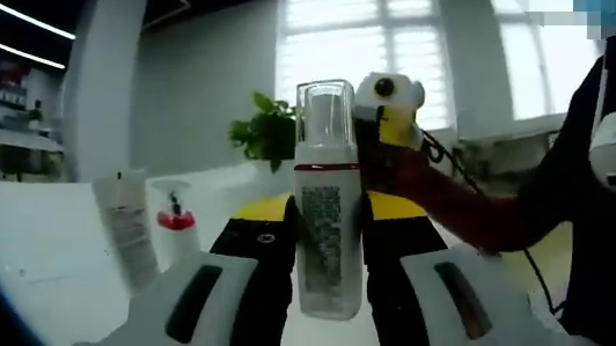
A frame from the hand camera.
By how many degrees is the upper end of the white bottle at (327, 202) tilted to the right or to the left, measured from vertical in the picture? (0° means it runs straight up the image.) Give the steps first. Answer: Ends: upper (323, 79); lower (330, 321)
Result: 2 degrees to the left
